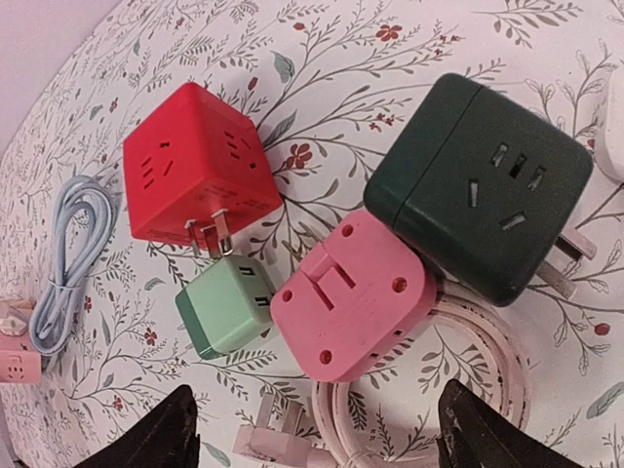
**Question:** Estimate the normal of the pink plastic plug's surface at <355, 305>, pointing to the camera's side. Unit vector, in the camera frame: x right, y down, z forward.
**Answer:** (-0.55, -0.24, -0.80)

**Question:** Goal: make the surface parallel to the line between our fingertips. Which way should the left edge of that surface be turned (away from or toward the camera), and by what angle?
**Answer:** Turn it 33° toward the camera.

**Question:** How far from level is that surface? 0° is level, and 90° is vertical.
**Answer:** 11°.

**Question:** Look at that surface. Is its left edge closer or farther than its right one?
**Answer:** Farther.

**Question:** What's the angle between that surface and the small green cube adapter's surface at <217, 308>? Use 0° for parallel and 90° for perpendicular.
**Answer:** 13°.

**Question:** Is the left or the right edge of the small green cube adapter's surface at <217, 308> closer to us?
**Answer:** The right edge.

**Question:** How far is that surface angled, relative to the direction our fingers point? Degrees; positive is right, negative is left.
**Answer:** -26

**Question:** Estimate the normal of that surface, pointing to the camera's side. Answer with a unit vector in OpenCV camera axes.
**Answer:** (-0.38, -0.14, -0.91)

